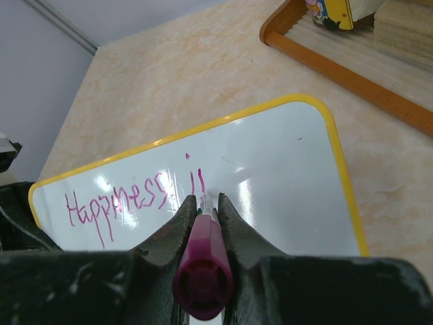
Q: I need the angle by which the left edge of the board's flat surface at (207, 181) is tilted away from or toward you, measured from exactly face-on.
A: 27° away
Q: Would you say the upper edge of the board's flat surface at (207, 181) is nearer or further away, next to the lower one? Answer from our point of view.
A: nearer
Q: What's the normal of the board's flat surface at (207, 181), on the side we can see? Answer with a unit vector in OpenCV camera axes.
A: [-0.41, 0.20, -0.89]
